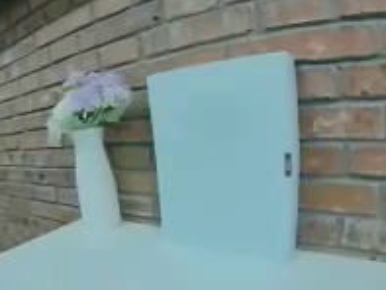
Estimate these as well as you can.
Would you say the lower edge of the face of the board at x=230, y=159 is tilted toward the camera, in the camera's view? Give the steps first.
Normal (right, down, forward): (-0.43, 0.15, -0.89)
Result: no
